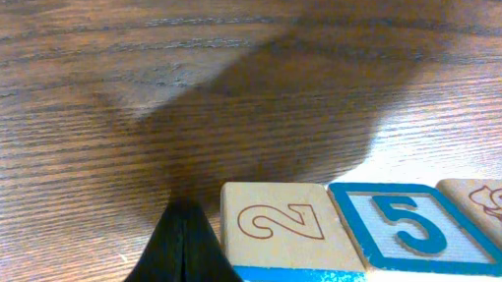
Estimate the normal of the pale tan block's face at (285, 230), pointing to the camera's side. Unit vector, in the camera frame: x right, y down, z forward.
[0.07, -0.84, -0.55]
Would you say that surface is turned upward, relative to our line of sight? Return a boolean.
True
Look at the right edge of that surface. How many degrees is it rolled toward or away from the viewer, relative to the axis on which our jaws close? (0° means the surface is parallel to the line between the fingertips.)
2° toward
